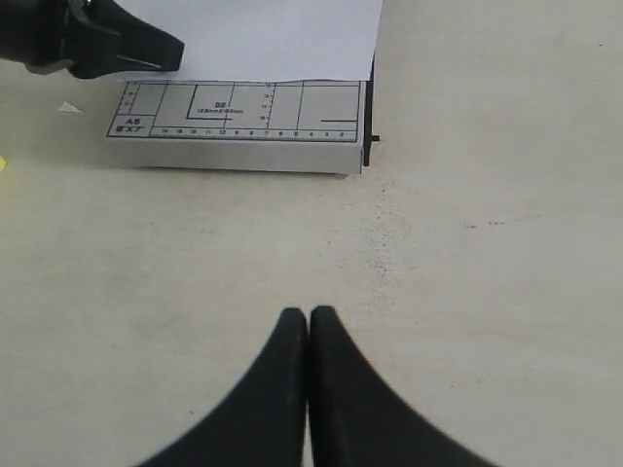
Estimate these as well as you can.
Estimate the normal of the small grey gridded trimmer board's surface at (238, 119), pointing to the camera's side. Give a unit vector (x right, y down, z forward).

(-0.09, -0.46, -0.88)

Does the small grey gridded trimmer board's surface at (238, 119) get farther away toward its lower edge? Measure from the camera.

No.

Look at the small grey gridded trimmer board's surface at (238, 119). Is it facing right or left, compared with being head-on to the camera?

Left.

